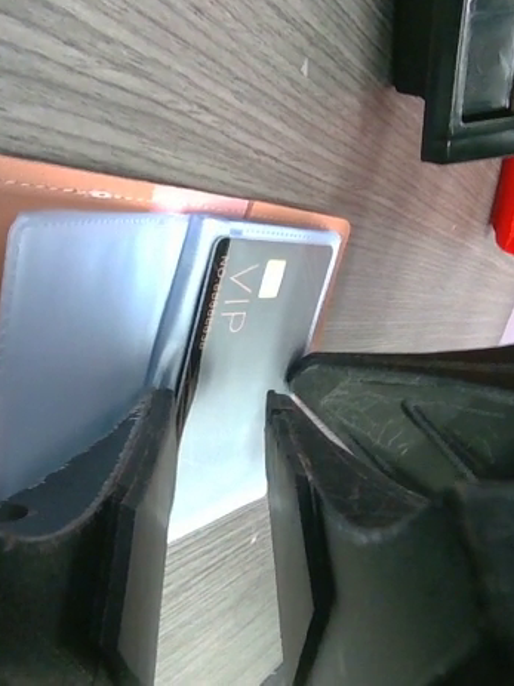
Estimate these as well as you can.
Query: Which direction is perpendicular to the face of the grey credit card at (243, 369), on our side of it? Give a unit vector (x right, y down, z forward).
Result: (0.78, 0.40, -0.49)
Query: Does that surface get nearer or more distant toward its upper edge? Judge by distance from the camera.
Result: Nearer
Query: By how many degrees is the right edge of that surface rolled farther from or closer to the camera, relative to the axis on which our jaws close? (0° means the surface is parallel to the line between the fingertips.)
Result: Farther from the camera by 48°
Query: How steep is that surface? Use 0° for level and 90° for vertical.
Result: 4°
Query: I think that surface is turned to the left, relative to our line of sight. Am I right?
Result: Nope
